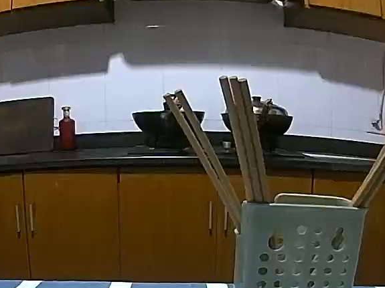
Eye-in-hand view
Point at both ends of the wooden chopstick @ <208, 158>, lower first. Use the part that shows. <242, 225> and <171, 92>
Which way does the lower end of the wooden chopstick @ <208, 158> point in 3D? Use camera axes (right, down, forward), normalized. [0.46, 0.86, 0.22]
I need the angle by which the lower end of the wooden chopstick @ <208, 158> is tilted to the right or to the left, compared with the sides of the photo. 28 degrees right
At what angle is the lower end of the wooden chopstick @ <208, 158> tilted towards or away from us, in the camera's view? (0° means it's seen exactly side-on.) 16 degrees away
